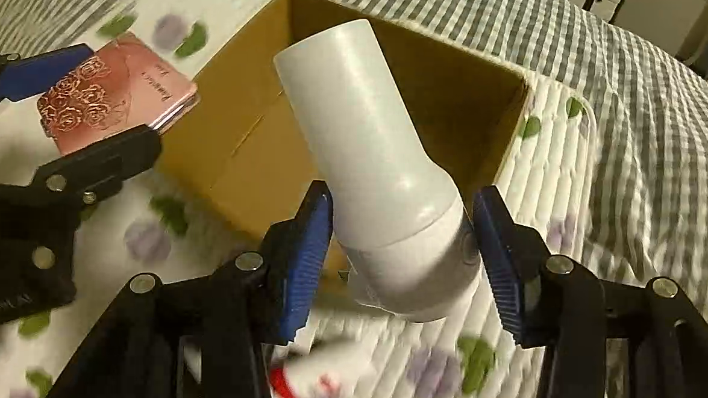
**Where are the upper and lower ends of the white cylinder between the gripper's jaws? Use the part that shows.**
<322, 31> and <444, 313>

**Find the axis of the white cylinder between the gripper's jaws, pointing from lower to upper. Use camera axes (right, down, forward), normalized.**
(-0.39, -0.89, -0.21)

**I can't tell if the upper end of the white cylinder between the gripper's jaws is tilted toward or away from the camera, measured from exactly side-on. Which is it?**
Toward.

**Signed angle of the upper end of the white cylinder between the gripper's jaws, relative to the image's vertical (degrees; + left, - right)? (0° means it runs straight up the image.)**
23

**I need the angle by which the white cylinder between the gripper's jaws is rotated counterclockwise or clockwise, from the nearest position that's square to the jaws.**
Counterclockwise by 23°.

